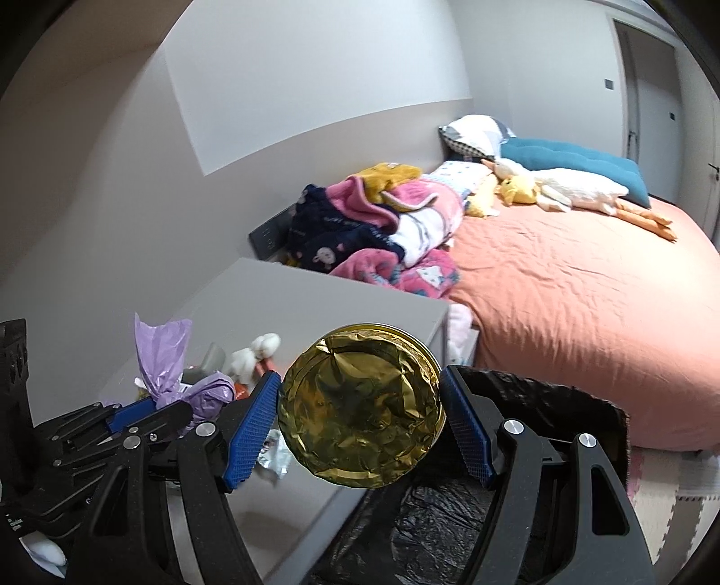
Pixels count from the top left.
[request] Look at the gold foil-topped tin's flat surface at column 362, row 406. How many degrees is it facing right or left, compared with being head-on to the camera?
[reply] 8° left
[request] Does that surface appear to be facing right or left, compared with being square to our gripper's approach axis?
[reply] Left
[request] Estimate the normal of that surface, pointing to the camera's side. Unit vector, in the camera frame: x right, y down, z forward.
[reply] x=-0.15, y=-0.13, z=-0.98
